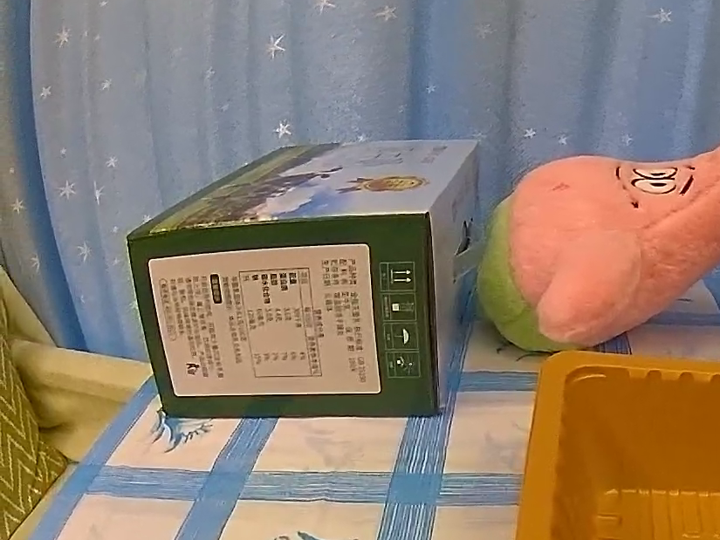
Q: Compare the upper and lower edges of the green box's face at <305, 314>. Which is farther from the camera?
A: Lower
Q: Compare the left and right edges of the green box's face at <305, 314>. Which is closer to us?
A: Right
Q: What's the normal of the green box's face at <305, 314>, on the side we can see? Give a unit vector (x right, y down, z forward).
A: (-0.25, 0.31, -0.92)
